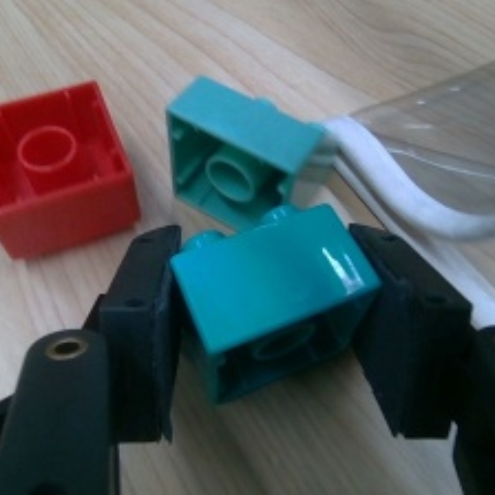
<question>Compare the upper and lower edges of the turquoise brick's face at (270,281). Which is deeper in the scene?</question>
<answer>upper</answer>
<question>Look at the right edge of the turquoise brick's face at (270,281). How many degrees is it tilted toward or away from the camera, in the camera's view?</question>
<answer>6° away</answer>
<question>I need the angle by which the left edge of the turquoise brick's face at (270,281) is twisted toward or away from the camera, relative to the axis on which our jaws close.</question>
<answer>0°</answer>
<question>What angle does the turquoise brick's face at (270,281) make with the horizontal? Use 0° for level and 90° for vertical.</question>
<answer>2°</answer>
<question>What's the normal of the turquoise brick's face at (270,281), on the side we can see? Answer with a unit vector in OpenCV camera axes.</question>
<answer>x=0.05, y=-0.53, z=-0.84</answer>
